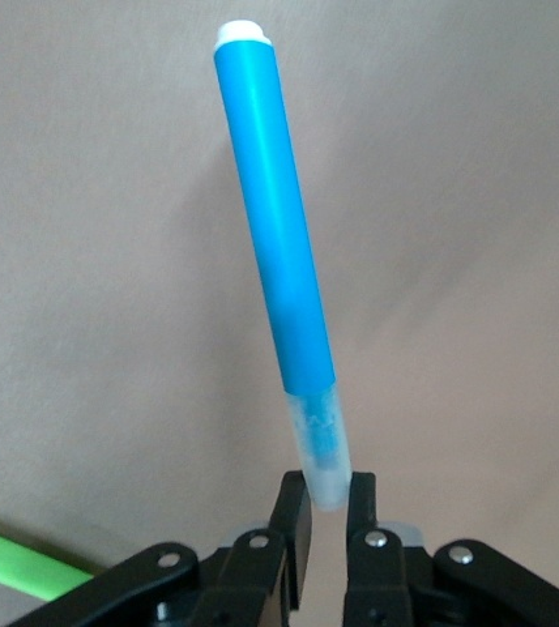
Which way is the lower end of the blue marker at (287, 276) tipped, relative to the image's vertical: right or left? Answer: right
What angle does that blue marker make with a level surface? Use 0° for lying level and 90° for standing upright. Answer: 1 degree
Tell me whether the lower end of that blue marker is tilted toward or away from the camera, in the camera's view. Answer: away from the camera
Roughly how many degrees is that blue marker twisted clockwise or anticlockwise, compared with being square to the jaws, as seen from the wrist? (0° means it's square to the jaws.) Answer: 8 degrees anticlockwise
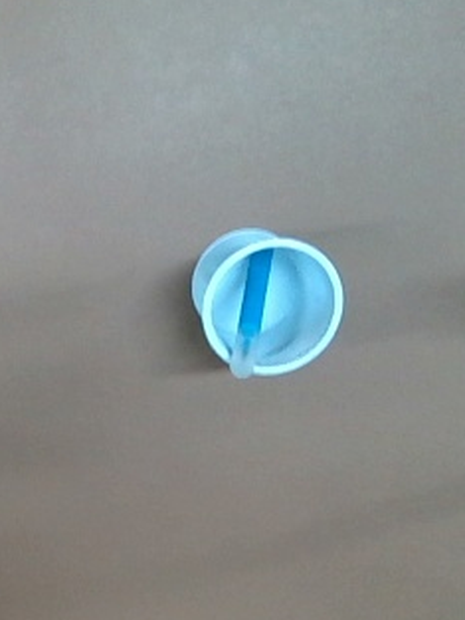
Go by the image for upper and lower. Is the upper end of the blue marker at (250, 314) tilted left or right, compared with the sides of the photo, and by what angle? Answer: 11 degrees right
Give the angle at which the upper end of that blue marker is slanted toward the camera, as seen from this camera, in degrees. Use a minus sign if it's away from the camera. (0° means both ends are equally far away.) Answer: -44
